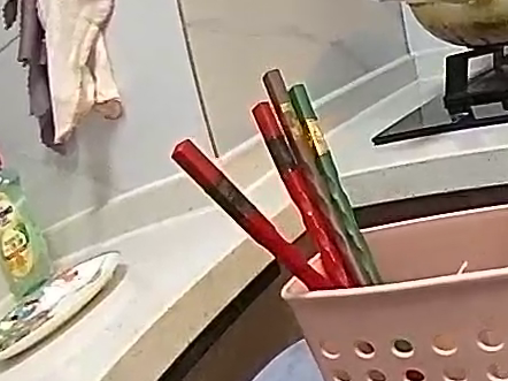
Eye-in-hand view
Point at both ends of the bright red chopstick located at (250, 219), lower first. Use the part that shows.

(326, 294) and (177, 144)

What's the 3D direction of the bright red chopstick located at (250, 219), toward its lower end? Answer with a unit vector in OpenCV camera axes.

(0.68, 0.68, 0.28)

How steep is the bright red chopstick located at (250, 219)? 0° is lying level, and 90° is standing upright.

67°

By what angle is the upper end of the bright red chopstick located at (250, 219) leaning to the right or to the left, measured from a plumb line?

To the left by 23°

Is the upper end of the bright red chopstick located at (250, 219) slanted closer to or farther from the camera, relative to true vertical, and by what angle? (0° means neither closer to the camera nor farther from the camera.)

Closer to the camera by 7°

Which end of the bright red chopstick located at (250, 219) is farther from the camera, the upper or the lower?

The lower end

